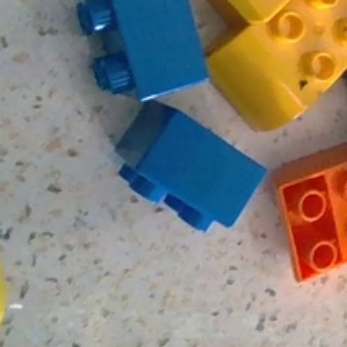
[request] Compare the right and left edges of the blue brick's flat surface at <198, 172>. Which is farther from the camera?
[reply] right
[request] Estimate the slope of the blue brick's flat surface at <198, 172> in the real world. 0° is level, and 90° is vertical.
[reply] 1°
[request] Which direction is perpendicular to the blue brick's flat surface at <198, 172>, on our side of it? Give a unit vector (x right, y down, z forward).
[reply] [0.25, 0.17, -0.95]
